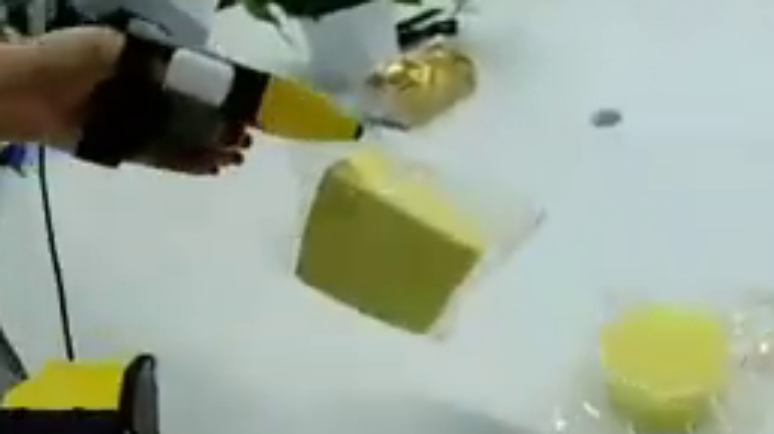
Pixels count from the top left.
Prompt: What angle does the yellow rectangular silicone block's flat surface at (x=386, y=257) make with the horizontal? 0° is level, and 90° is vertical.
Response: 82°

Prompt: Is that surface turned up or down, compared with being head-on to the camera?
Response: down

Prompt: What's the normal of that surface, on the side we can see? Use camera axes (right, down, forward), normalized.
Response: x=-0.27, y=0.43, z=-0.86

